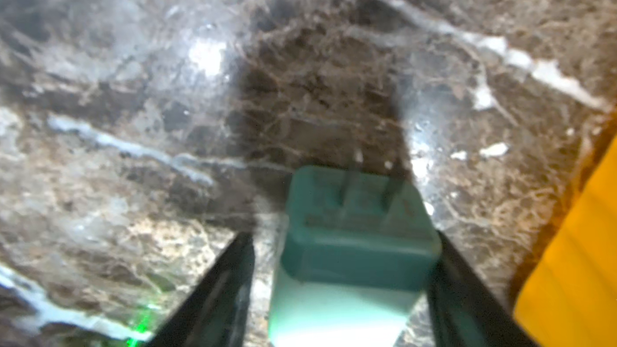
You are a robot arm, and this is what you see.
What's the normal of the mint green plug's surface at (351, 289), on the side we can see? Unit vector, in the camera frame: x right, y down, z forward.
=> (-0.02, 0.64, -0.77)
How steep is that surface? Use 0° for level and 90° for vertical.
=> 1 degree
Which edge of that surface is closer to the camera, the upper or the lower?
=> upper
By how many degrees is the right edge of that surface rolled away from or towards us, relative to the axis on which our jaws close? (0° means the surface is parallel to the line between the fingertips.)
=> away by 3 degrees
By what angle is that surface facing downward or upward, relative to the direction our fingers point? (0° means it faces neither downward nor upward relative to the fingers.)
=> up by 4 degrees
